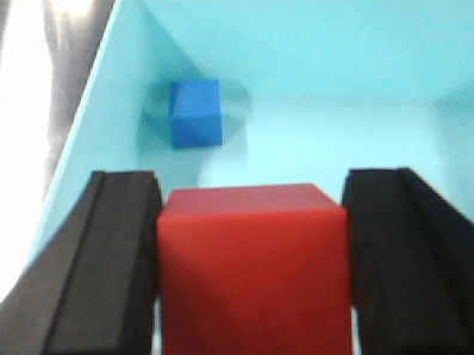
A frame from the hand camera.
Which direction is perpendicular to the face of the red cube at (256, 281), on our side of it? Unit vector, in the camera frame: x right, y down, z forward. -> (0.00, 0.29, -0.96)
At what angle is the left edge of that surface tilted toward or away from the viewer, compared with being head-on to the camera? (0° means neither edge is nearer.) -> 2° toward
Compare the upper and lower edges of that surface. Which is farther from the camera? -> lower
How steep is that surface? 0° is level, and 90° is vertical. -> 54°
